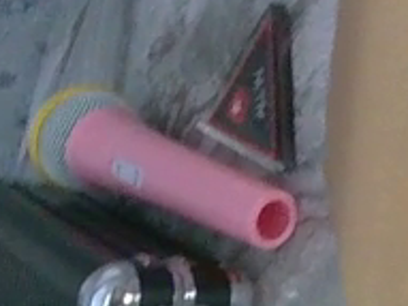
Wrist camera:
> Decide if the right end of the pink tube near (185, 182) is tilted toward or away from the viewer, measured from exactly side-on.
Toward
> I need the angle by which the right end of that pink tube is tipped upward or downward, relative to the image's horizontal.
Down by 25 deg
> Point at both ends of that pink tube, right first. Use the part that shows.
(293, 231) and (72, 129)
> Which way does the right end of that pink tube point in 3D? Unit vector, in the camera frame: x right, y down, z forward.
[0.57, 0.25, -0.79]
